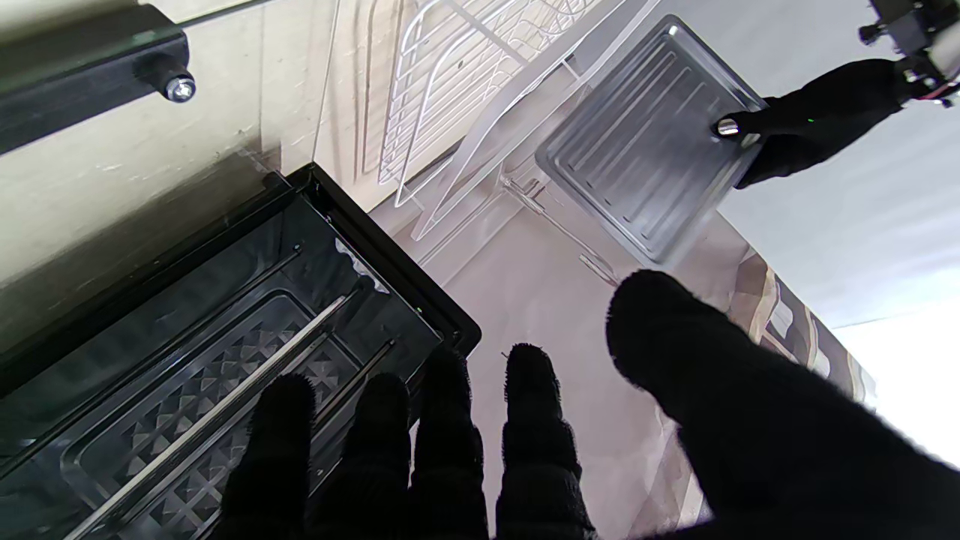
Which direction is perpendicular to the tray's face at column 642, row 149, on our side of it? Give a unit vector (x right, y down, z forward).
(0.16, -0.13, -0.98)
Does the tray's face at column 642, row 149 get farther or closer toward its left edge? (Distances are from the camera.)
closer
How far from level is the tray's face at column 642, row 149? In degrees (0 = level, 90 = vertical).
90°
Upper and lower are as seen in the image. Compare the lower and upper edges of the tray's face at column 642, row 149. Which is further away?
upper
